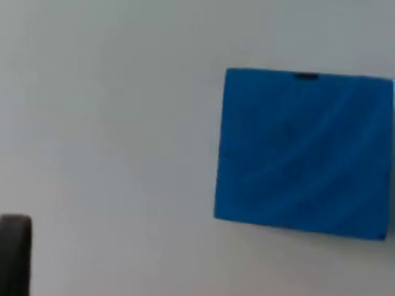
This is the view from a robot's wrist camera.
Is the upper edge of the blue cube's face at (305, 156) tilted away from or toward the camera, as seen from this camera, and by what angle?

away by 6 deg

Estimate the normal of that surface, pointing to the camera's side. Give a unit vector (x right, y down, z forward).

(-0.11, -0.12, -0.99)

